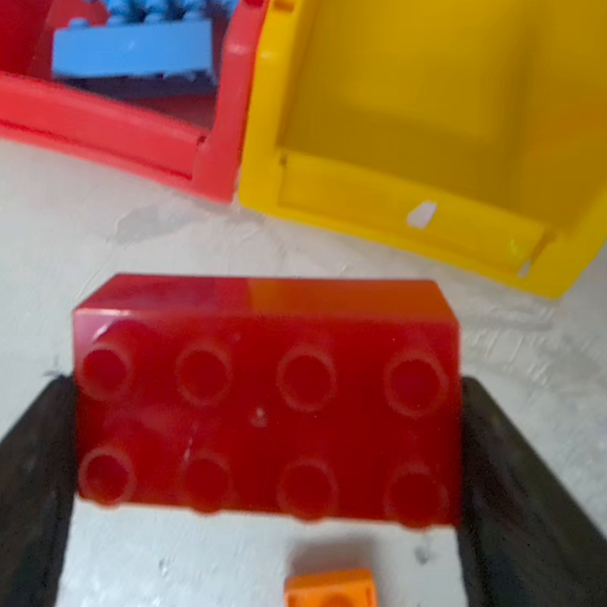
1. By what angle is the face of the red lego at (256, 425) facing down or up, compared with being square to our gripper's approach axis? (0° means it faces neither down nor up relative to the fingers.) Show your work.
Normal (right, down, forward): (0.00, 0.34, -0.94)
Fingers: (-0.07, -0.70, 0.71)
Result: 25° up
